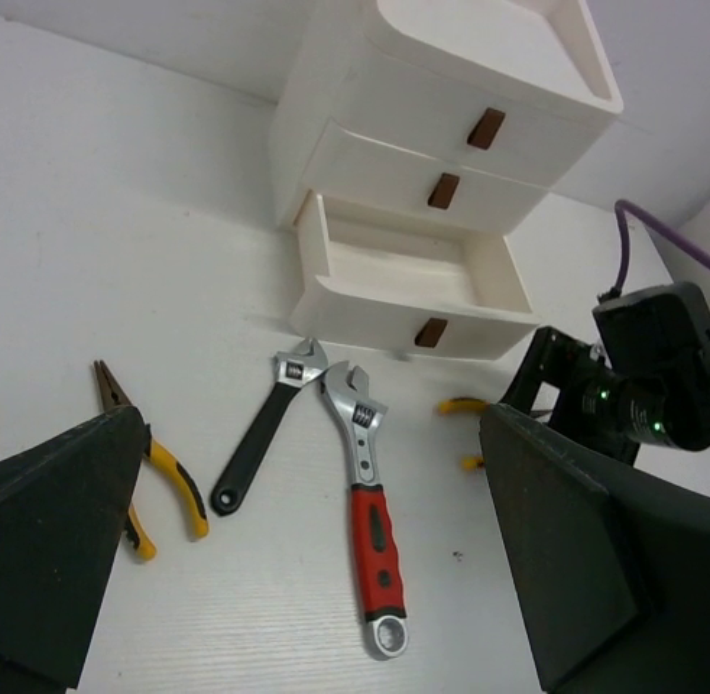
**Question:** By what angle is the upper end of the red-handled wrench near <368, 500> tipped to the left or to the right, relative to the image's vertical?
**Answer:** left by 8 deg

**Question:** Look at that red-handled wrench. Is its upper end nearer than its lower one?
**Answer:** no

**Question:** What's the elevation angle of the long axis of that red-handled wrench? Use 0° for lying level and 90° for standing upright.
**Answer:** 1 deg

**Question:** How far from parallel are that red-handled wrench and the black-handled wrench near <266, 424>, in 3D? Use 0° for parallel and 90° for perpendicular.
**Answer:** 28 deg

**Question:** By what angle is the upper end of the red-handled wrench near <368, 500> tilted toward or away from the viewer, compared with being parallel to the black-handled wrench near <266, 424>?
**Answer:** toward by 10 deg

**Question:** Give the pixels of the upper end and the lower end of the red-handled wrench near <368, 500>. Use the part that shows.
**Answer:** <349, 361> and <389, 657>

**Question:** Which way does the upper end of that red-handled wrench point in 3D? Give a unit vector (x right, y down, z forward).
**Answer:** (-0.12, -0.83, 0.54)

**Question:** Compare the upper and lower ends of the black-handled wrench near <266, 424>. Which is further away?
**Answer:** upper

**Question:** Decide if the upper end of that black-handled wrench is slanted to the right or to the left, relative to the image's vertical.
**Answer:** right

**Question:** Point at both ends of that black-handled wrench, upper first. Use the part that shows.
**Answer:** <313, 338> and <216, 513>

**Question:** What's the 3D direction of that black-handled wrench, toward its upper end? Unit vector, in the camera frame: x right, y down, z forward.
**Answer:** (0.32, -0.68, 0.66)

